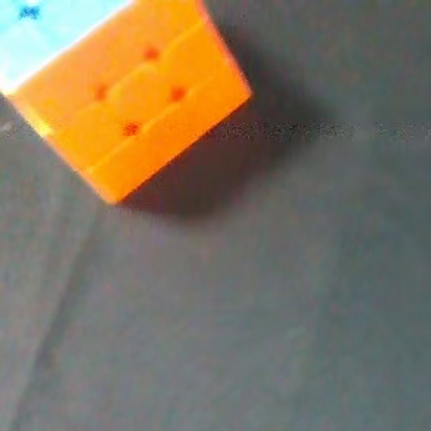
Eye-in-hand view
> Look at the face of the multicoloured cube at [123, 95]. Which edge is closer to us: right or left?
left
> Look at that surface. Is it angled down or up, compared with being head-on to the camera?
down
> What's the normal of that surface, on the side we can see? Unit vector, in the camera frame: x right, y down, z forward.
x=0.58, y=0.54, z=-0.62
